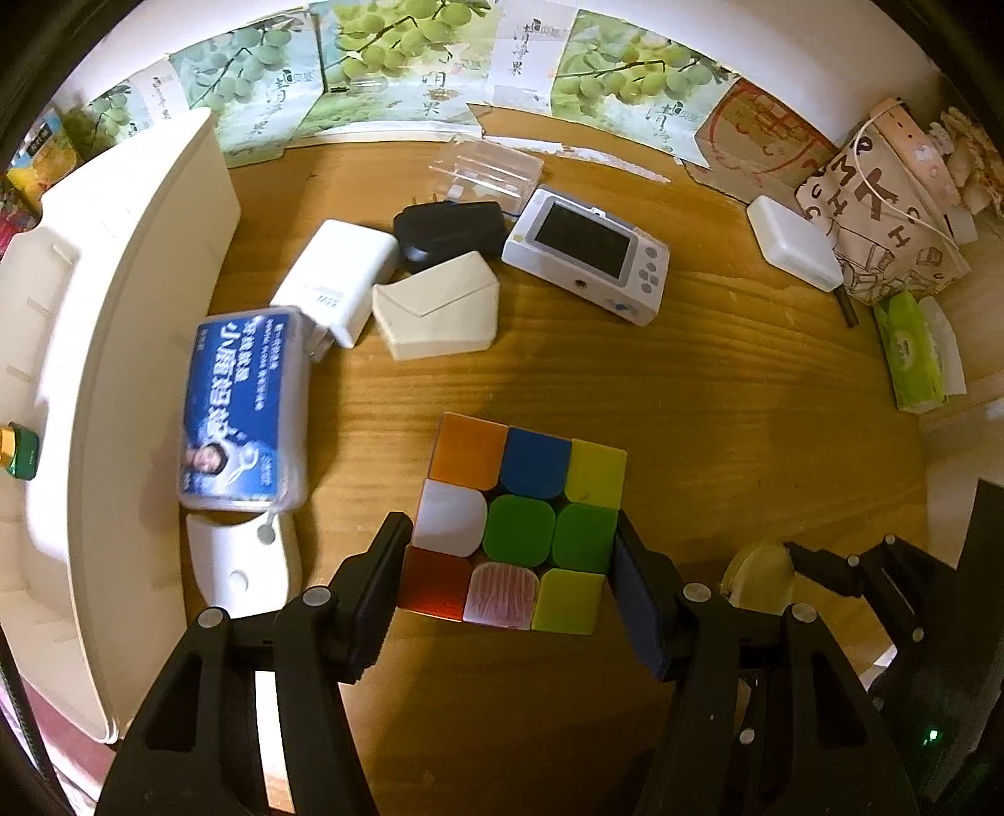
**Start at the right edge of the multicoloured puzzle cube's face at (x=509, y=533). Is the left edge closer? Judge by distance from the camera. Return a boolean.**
True

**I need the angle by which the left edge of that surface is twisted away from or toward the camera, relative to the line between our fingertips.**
Toward by 7°.

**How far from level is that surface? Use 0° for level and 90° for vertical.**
2°.

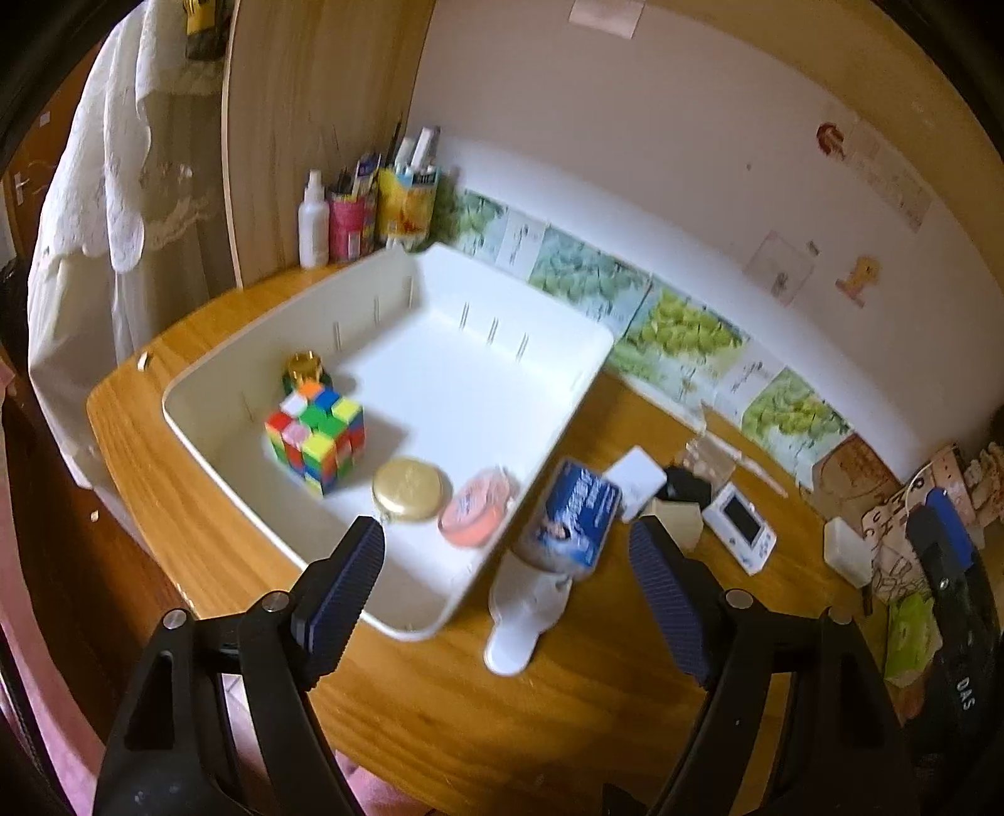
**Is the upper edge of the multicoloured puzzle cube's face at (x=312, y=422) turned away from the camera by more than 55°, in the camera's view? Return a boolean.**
False

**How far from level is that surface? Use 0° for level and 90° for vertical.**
1°.

